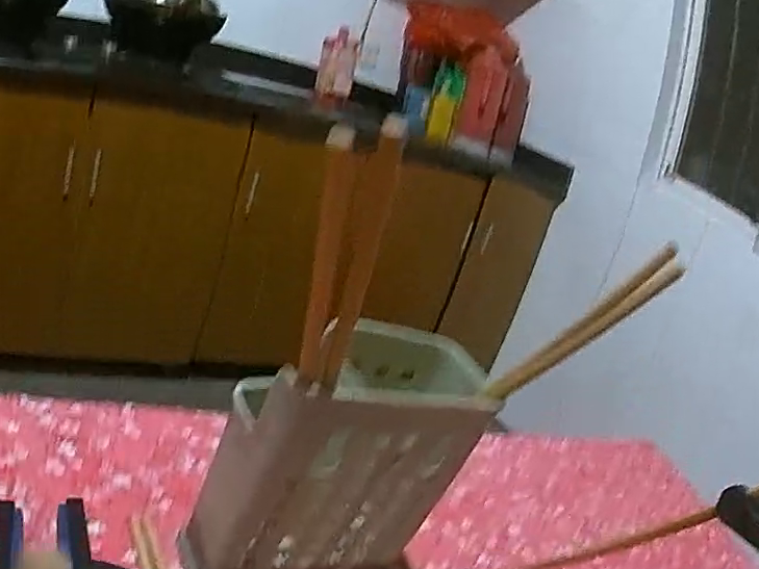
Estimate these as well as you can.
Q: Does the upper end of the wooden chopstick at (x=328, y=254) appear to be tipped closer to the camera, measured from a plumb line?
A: Yes.
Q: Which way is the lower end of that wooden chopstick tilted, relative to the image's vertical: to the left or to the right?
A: Left.
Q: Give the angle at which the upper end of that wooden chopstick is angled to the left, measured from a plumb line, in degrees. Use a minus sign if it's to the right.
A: 8
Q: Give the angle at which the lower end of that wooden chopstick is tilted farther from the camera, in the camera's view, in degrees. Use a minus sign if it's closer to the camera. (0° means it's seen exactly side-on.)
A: 44
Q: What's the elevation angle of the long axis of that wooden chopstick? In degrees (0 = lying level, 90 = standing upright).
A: 63°.
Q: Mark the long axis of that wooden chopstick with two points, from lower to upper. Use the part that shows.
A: (x=303, y=381) and (x=346, y=125)
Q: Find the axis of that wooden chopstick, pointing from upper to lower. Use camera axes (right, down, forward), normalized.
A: x=-0.20, y=0.70, z=0.68
